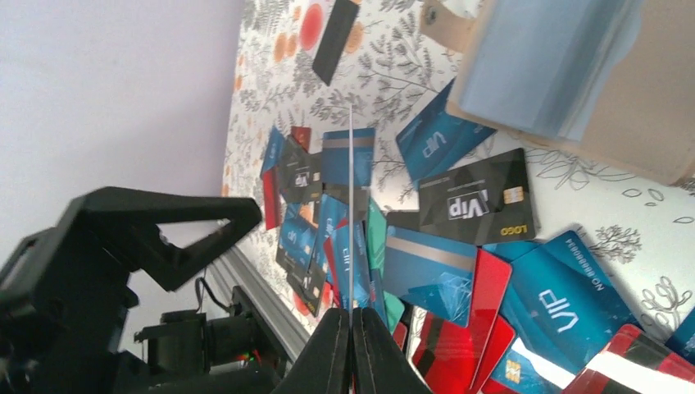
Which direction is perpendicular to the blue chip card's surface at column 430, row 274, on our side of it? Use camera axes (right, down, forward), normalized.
x=-0.82, y=-0.06, z=-0.56
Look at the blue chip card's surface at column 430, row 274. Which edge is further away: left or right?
Left.
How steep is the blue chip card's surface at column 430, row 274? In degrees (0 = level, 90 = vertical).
1 degree.
